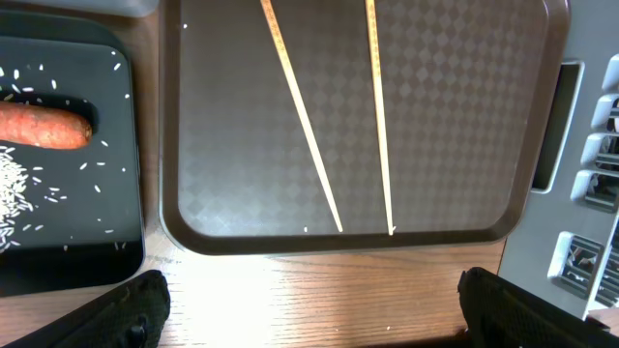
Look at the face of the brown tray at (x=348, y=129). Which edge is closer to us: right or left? left
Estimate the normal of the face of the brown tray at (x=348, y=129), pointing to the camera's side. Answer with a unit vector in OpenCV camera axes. [0.28, 0.22, -0.93]
